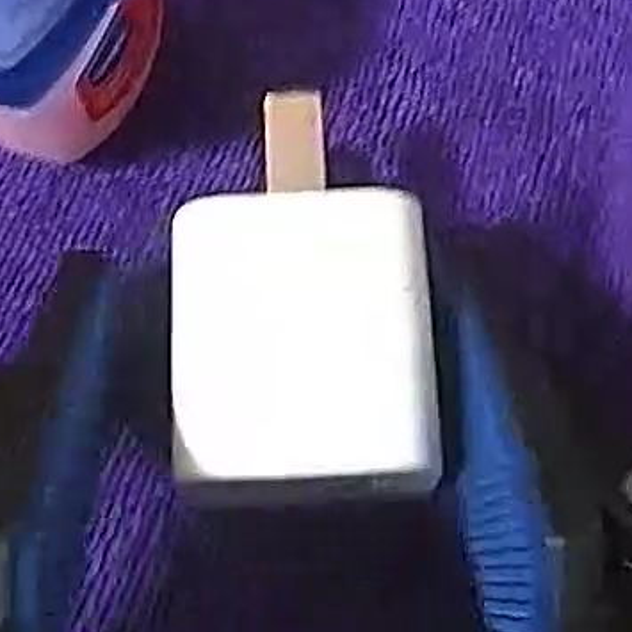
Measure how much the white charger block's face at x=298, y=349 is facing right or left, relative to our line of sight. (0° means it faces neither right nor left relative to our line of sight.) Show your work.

Normal (right, down, forward): x=-0.07, y=-0.26, z=-0.96
Result: 5° left

